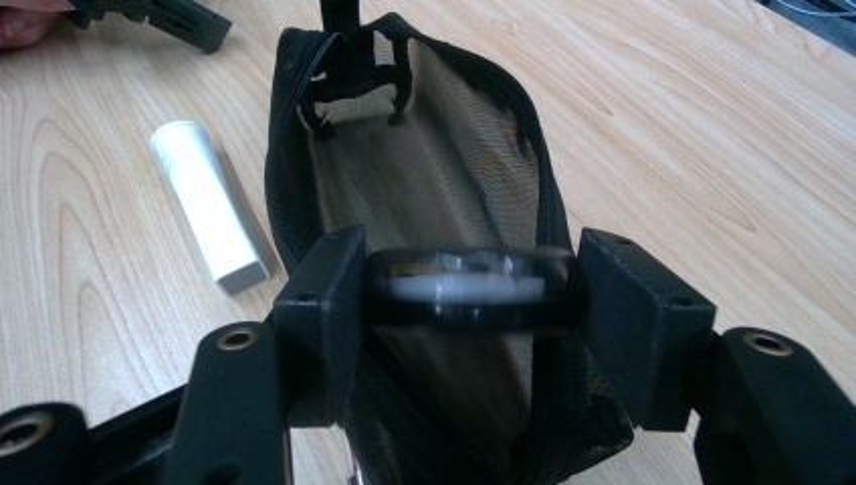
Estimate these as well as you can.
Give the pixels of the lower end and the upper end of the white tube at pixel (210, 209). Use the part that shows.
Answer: (245, 289) and (171, 122)
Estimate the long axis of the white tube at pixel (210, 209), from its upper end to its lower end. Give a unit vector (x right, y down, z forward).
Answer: (0.52, 0.76, -0.39)
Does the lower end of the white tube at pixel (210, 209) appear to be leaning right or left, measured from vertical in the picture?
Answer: Right.
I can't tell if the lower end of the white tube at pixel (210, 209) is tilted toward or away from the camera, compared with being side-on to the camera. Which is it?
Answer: Toward.
